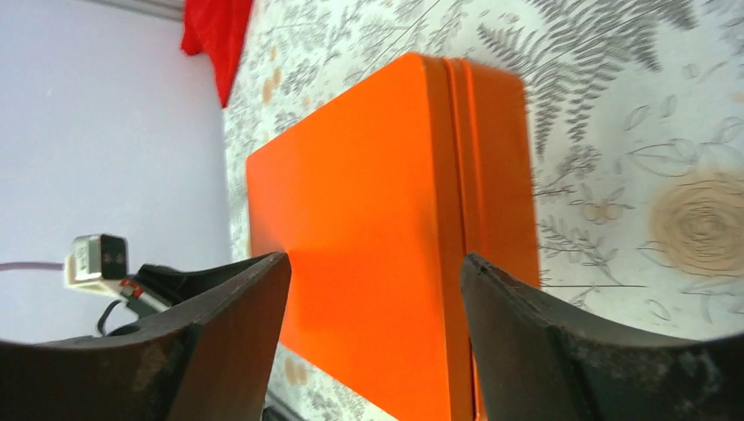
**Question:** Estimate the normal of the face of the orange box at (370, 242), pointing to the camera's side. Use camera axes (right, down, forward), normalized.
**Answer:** (-0.83, 0.03, -0.56)

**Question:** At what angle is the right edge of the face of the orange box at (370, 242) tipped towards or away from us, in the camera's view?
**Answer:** towards by 56 degrees

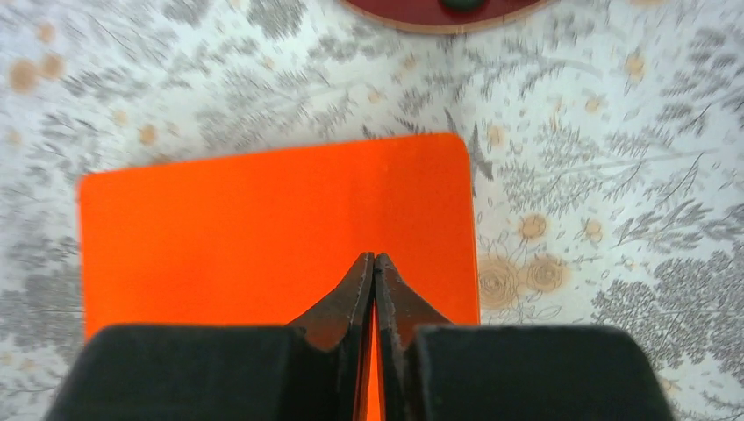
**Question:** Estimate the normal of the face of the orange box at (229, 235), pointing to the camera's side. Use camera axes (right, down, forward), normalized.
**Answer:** (-0.22, 0.00, -0.98)

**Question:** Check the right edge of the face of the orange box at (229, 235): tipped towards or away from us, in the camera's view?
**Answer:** towards

